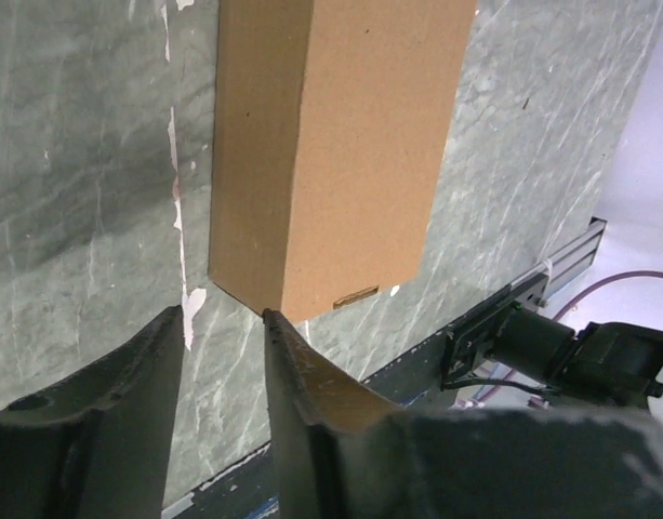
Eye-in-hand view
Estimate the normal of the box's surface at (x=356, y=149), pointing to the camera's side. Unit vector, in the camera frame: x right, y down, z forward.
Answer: [0.73, 0.36, -0.59]
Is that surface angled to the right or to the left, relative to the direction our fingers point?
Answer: Right
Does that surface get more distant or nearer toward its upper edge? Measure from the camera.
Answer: Nearer
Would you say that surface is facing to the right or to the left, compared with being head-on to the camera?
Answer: Right
